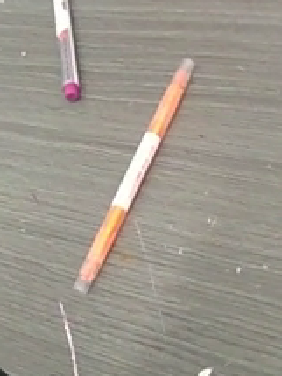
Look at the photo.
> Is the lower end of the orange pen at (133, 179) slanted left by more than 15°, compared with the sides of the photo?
Yes
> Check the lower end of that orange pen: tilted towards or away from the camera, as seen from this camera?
Towards
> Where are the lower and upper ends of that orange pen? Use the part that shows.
(79, 292) and (190, 59)
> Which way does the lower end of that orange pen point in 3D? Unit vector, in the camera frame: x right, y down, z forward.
x=-0.40, y=0.84, z=-0.36
